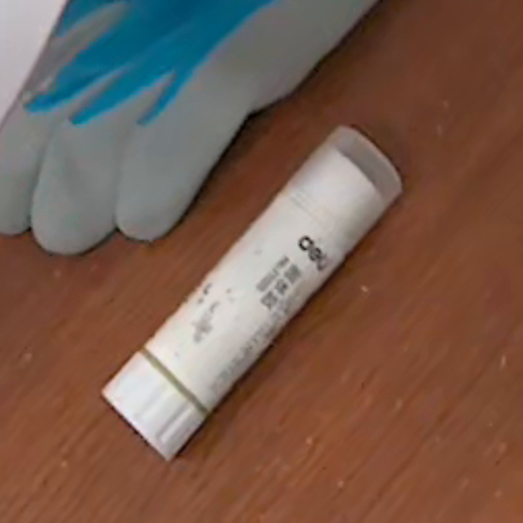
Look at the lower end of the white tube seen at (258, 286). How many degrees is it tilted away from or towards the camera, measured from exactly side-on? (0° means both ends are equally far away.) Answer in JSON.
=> {"direction": "towards", "degrees": 7}
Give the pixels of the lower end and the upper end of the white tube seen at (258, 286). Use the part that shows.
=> (136, 429) and (375, 148)
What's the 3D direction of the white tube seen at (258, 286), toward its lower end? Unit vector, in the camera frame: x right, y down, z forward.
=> (-0.67, 0.73, -0.13)
